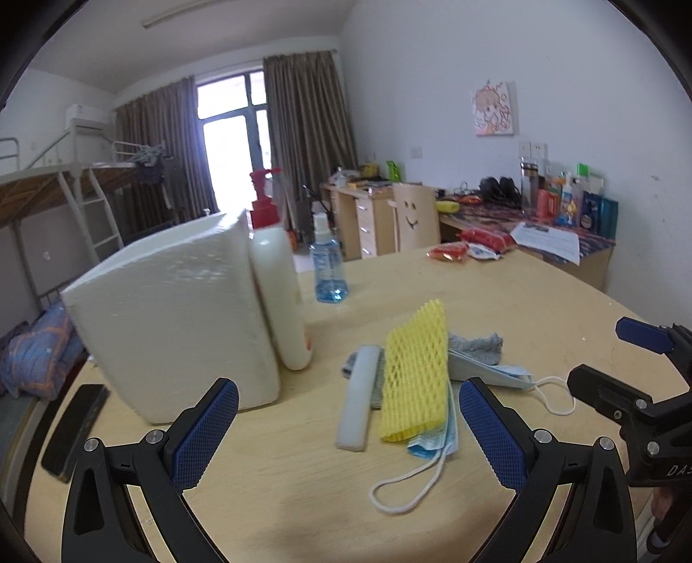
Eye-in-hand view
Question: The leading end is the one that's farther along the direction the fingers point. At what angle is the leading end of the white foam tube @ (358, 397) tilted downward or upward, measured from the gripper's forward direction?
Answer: 23° upward

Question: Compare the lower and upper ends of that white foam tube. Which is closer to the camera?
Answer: the lower end

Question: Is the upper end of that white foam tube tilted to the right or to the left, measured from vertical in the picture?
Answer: to the right

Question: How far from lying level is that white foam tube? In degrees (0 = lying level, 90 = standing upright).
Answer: 8°

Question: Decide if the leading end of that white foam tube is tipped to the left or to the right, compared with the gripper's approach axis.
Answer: to the right

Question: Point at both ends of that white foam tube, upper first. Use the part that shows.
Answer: (368, 344) and (348, 450)

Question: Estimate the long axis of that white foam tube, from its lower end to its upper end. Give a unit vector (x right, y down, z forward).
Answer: [0.19, -0.55, 0.81]

